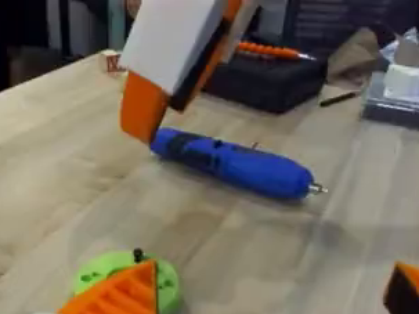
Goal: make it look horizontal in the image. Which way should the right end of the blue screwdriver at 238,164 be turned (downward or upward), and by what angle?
Turn it 19 degrees up.

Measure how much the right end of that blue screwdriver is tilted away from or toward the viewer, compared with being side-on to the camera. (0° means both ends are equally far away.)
23 degrees toward.

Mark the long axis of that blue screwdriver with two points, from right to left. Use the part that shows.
325,194 and 153,135

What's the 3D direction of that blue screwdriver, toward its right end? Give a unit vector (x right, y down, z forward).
x=0.85, y=0.30, z=-0.43

